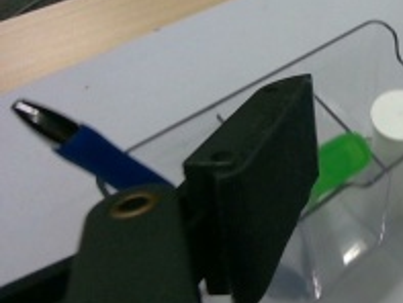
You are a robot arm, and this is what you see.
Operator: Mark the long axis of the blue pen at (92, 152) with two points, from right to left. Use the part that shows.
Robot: (161, 194) and (12, 105)
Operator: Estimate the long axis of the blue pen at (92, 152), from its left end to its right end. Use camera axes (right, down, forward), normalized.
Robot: [0.68, 0.56, 0.46]
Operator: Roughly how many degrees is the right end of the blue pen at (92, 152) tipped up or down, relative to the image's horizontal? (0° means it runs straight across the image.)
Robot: down by 31°
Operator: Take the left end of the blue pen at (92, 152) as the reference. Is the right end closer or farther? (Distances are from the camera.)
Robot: farther
